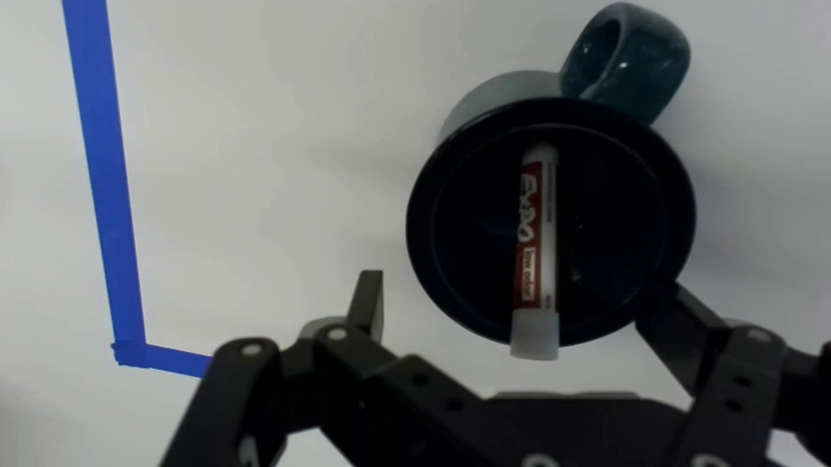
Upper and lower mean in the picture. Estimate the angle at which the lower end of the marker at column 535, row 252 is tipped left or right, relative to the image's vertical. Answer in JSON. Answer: {"direction": "left", "degrees": 1}
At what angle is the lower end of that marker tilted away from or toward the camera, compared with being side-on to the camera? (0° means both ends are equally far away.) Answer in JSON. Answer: {"direction": "toward", "degrees": 20}
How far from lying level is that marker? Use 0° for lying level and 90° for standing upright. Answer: 48°.
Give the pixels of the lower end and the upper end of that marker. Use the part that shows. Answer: column 533, row 360 and column 537, row 145
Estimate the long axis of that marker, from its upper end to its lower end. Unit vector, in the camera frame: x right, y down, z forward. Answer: [-0.10, 0.93, -0.35]
